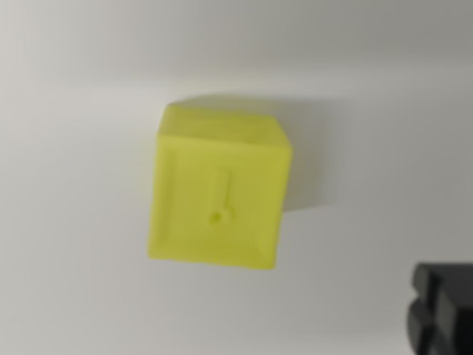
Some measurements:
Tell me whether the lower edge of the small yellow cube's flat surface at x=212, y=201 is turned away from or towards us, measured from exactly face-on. away
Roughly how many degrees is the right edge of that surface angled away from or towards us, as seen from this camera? away by 2°
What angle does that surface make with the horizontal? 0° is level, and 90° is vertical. 0°
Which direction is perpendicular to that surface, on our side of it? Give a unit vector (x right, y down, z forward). (0.07, 0.37, -0.93)
